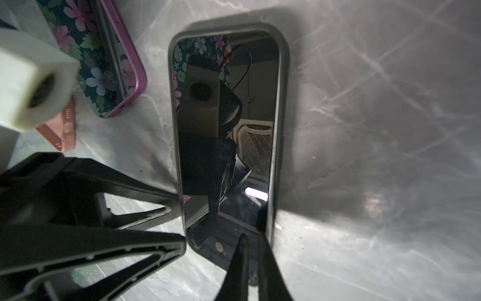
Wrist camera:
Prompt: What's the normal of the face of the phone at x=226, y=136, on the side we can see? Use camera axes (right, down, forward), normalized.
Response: (-0.44, 0.26, -0.86)

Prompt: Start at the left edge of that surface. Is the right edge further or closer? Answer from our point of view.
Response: closer

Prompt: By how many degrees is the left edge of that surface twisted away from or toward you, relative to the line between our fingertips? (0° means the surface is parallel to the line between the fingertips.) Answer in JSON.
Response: {"direction": "away", "degrees": 23}

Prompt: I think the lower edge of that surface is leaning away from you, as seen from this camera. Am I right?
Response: yes

